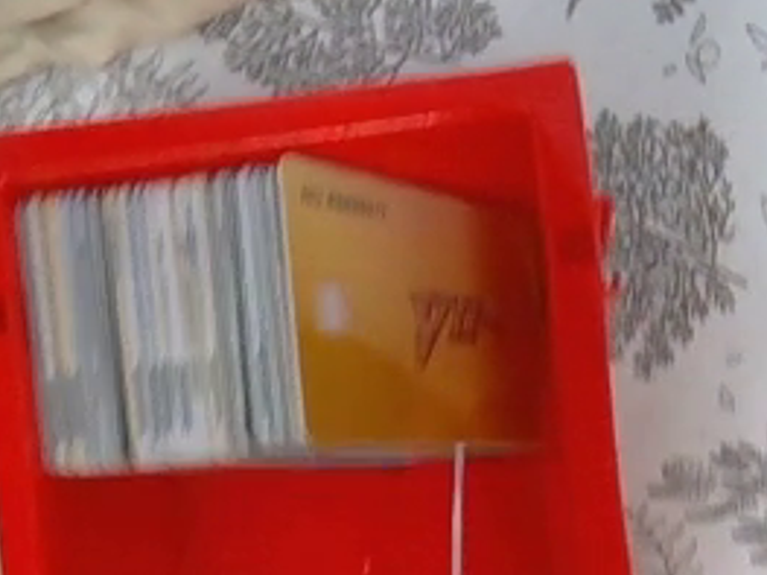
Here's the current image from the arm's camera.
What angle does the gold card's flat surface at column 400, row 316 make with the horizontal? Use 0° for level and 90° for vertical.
58°
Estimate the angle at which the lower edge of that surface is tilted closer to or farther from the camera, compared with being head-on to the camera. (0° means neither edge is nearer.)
5° closer
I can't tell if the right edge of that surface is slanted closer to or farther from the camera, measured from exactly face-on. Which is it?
farther
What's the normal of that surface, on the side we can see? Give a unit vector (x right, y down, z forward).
x=0.77, y=-0.07, z=-0.63
